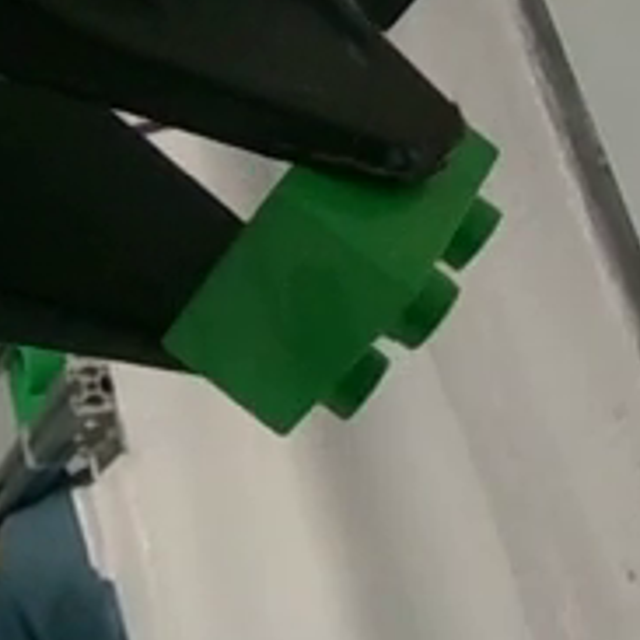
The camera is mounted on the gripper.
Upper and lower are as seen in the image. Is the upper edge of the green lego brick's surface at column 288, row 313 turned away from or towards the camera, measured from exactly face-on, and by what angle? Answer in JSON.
{"direction": "towards", "degrees": 33}
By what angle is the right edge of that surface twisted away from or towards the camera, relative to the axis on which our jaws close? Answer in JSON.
{"direction": "towards", "degrees": 22}
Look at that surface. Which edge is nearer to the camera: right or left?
Right.
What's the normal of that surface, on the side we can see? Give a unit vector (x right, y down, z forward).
[-0.39, 0.50, -0.77]
